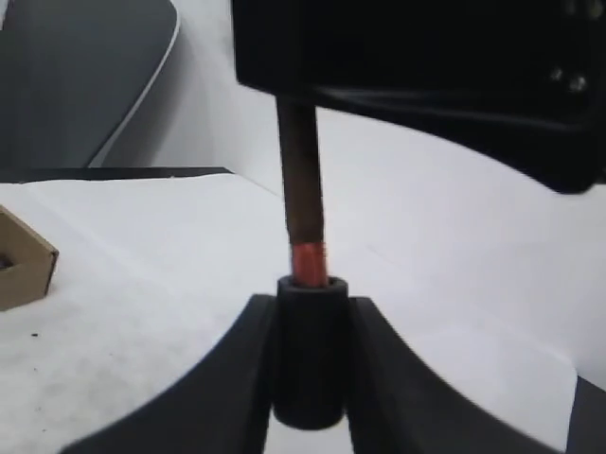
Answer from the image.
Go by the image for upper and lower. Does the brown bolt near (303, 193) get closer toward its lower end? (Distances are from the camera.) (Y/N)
N
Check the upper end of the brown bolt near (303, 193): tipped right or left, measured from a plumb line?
left
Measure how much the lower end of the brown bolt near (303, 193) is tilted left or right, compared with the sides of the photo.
4 degrees right
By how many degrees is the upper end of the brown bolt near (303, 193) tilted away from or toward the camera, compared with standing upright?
3 degrees away
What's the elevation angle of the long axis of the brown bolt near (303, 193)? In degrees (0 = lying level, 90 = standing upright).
66 degrees
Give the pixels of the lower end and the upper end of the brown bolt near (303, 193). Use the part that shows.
(310, 288) and (296, 98)
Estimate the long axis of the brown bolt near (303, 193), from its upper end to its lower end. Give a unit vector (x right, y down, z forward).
(0.07, 0.96, 0.28)
